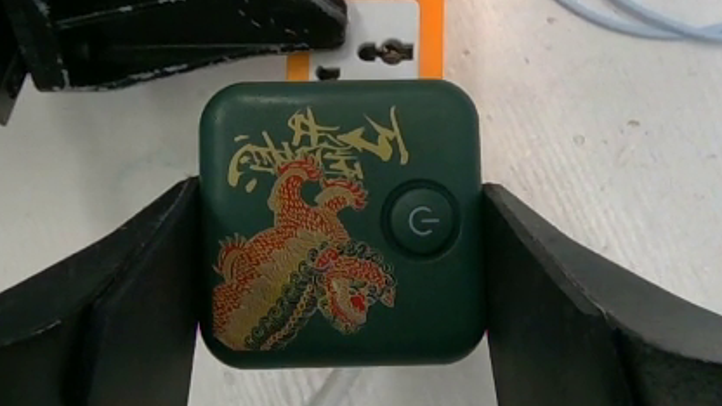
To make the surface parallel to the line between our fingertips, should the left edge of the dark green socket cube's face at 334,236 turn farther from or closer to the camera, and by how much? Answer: 0°
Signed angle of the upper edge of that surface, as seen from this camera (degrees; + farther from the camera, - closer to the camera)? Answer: -3
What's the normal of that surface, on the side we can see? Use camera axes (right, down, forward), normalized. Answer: x=0.02, y=0.01, z=-1.00
